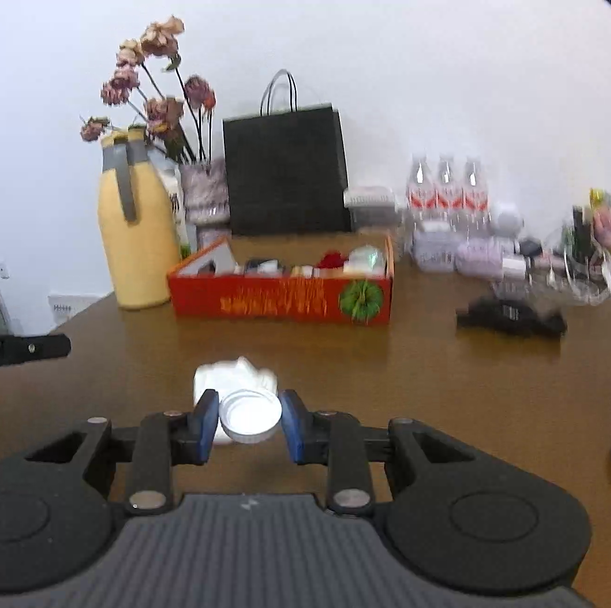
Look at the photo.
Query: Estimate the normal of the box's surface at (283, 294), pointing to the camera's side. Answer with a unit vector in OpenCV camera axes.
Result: x=-0.20, y=0.44, z=-0.88
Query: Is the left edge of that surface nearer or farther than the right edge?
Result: Farther.
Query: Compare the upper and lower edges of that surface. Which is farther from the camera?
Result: Lower.
